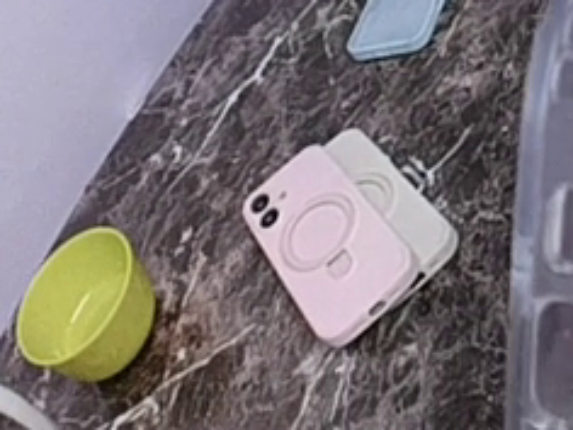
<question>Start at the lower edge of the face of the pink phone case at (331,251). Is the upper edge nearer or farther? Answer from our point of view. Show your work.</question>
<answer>Normal (right, down, forward): [-0.57, -0.56, -0.60]
Result: Farther</answer>
